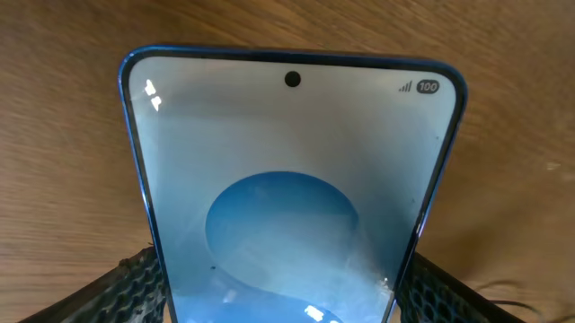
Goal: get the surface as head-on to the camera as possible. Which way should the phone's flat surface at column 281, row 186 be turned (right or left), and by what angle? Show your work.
Normal (right, down, forward): (0.00, 0.42, -0.91)
Result: Turn it right by 1°
